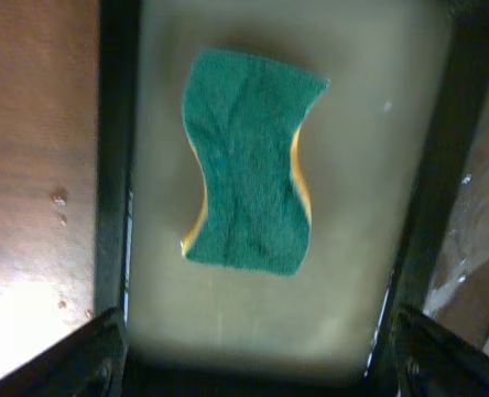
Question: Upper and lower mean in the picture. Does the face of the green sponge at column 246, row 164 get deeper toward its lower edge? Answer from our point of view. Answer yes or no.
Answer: yes

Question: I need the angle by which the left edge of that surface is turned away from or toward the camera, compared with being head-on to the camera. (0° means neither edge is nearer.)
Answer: away from the camera by 2°

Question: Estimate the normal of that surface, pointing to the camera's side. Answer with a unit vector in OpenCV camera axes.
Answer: (-0.03, 0.25, -0.97)

